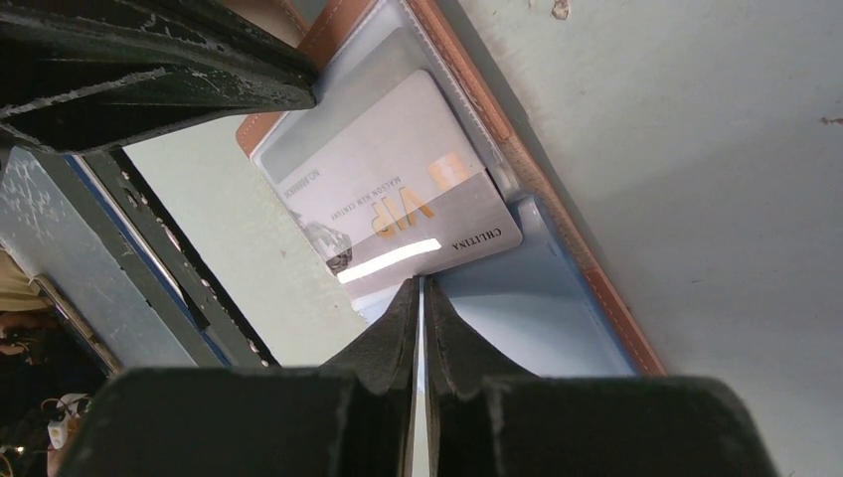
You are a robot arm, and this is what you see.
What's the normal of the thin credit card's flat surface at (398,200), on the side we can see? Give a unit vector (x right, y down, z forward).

(-0.50, 0.45, -0.74)

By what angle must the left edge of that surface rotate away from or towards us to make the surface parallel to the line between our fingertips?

turn it towards us by 30°

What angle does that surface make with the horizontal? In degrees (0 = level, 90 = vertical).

3°

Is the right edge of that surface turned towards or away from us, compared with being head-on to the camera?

towards us

